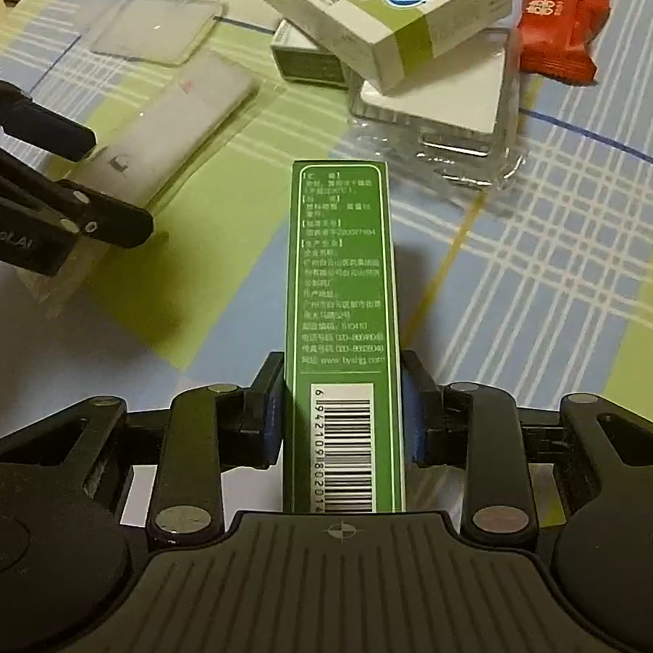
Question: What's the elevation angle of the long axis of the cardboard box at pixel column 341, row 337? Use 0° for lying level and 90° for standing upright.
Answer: 5°

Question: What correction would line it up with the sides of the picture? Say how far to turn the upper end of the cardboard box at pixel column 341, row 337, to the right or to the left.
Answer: turn it right by 1°

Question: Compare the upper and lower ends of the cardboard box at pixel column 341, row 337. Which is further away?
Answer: upper

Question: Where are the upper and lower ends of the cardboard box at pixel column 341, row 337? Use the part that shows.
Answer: column 338, row 161 and column 343, row 513

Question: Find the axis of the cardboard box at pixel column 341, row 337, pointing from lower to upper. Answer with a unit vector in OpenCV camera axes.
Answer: [0.00, -0.93, 0.36]

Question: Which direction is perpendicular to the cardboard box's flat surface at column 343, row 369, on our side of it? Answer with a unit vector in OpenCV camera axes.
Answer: [-0.06, -0.36, -0.93]

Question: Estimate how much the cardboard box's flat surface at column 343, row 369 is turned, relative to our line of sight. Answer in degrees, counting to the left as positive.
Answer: 2

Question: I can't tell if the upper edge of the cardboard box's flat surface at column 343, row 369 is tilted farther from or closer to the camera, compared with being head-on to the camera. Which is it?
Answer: farther

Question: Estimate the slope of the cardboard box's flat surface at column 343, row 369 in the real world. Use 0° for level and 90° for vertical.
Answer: 9°

